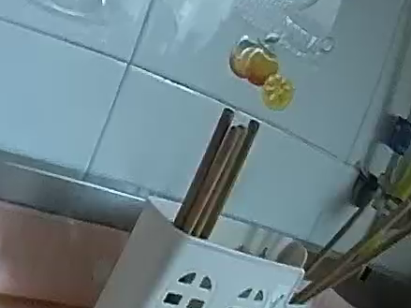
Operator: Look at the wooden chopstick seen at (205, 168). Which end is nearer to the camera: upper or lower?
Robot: upper
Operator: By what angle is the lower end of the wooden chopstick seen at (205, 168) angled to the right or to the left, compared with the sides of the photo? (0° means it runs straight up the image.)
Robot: 22° left
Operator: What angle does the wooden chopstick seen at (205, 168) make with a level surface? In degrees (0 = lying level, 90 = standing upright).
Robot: 68°
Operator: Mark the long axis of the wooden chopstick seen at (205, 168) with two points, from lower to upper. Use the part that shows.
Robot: (178, 229) and (229, 107)
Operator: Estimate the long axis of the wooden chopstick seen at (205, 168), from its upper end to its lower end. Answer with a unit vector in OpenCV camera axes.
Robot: [-0.34, 0.79, 0.51]
